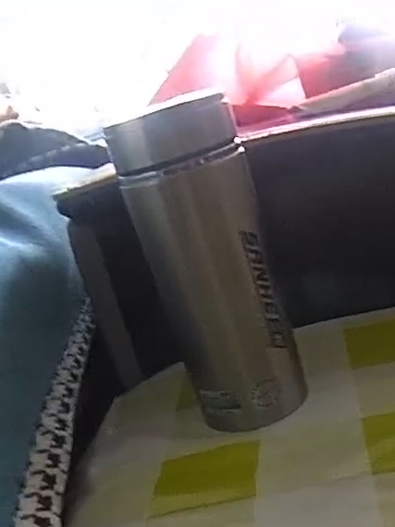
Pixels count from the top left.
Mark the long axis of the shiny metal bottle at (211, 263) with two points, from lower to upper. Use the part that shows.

(261, 426) and (162, 103)

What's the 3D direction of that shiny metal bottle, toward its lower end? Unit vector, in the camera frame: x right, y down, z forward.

[0.30, 0.93, 0.24]

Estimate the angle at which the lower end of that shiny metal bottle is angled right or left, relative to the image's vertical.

17° right

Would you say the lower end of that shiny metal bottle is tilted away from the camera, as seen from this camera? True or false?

True

